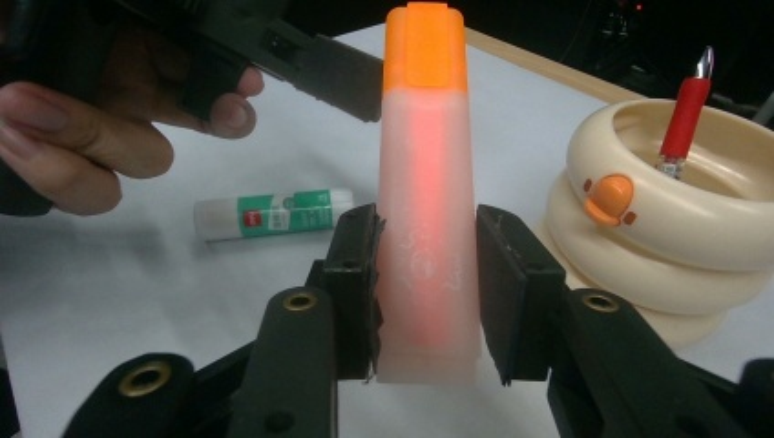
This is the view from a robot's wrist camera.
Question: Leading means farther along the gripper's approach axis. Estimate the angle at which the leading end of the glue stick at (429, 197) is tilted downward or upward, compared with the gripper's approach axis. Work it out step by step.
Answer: Ends: upper (422, 3); lower (435, 382)
Axis, lower to upper (right, down, forward): (0.00, -0.96, 0.28)
Fingers: (-0.01, -0.31, 0.95)
Result: 55° up

